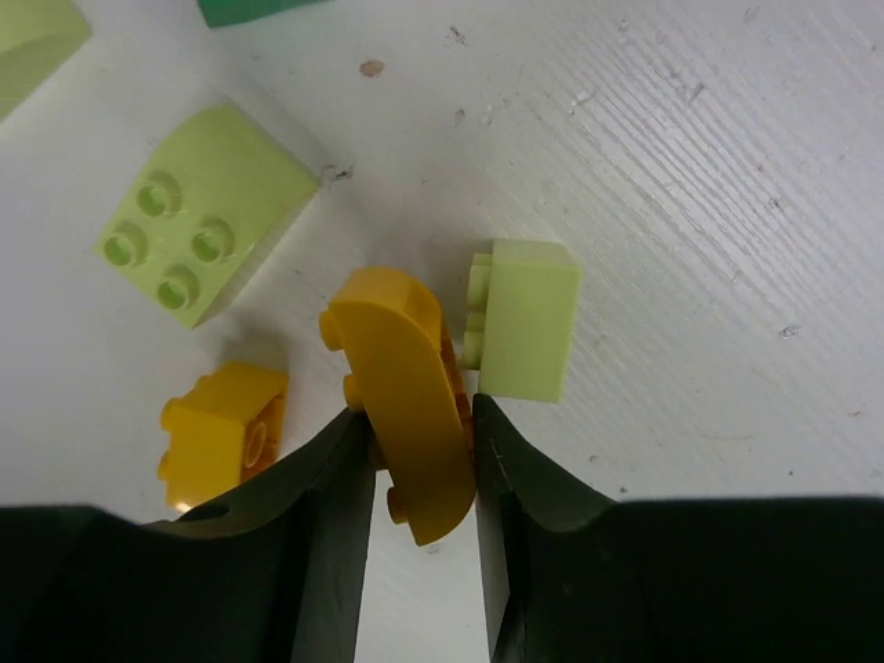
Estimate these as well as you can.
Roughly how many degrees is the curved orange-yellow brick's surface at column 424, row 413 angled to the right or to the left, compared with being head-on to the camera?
To the right by 5°
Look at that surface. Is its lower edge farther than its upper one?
Yes
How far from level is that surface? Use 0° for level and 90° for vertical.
13°
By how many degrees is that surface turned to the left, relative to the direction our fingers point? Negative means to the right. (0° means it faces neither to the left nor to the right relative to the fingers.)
-7
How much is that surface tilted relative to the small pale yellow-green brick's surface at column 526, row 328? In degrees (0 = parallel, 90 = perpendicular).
14°
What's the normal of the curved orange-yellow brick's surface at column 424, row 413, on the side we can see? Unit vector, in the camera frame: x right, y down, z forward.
(0.10, 0.43, -0.90)
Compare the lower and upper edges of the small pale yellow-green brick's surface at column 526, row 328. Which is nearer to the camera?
The upper edge
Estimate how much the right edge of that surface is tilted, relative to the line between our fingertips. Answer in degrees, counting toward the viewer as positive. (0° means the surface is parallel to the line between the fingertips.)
4
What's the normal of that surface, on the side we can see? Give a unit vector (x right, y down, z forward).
(-0.08, 0.30, -0.95)
